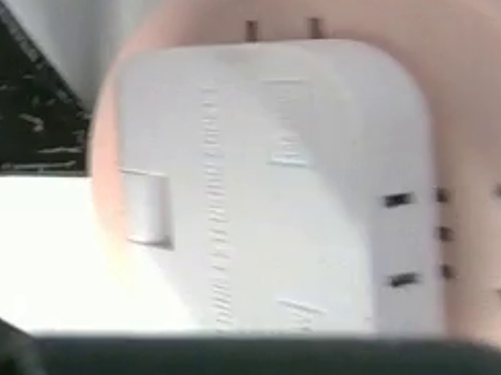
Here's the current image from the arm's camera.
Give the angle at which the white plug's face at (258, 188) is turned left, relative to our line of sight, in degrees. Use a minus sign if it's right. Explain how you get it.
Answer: Normal (right, down, forward): x=-0.65, y=0.15, z=-0.74
Result: 41
